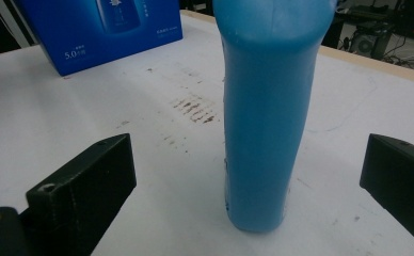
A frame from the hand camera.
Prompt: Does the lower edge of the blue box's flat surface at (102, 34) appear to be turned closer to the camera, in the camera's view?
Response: nope

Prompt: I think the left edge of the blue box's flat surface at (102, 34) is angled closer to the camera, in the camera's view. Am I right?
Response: yep

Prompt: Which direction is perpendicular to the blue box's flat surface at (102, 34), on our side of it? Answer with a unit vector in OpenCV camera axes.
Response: [0.62, 0.47, -0.63]

